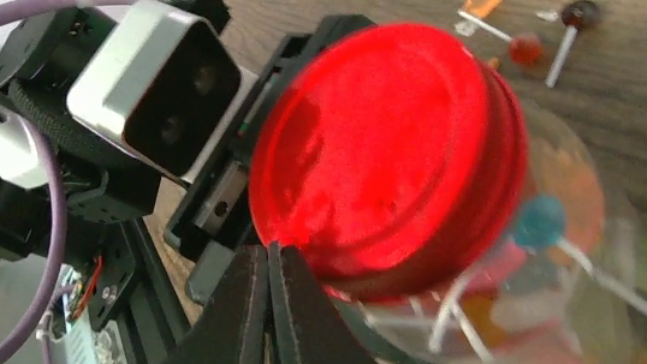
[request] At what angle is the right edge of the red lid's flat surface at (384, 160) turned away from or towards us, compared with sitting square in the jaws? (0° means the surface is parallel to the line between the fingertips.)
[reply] 43° towards us
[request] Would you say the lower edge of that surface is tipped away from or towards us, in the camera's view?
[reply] towards us
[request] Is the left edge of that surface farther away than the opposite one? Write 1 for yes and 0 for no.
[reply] 1
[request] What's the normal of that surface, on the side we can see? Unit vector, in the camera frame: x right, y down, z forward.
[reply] x=-0.61, y=-0.35, z=-0.71
